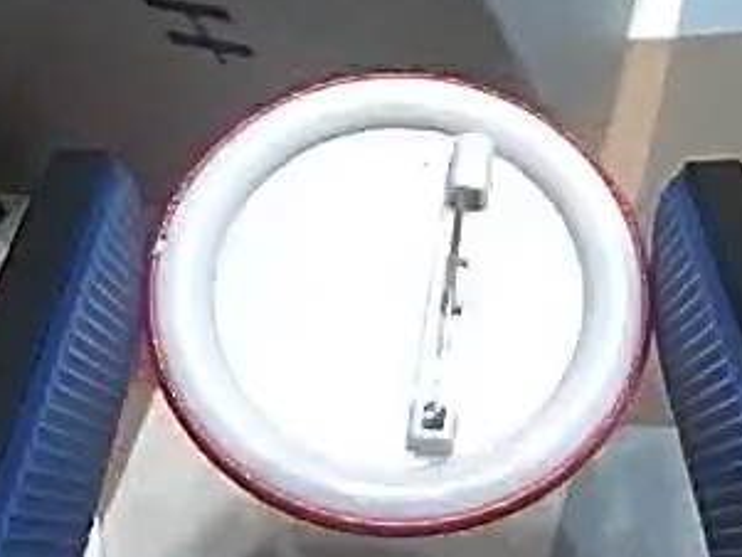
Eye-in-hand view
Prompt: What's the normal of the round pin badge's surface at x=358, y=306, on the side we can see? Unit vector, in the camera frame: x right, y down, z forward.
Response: [-0.07, -0.31, -0.95]

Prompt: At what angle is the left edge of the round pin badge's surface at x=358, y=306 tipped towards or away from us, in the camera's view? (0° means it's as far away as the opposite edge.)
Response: away from us by 5 degrees

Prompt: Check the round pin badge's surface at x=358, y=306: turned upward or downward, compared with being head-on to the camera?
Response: upward

